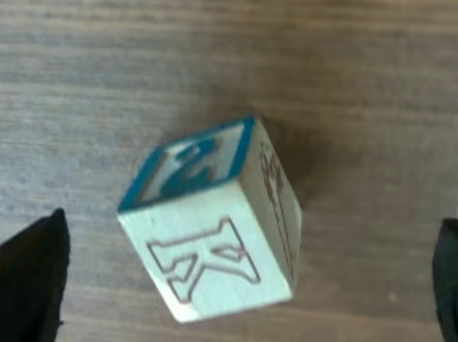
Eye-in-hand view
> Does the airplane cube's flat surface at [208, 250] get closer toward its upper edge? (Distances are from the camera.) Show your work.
Normal (right, down, forward): x=-0.13, y=0.45, z=-0.89
Result: yes
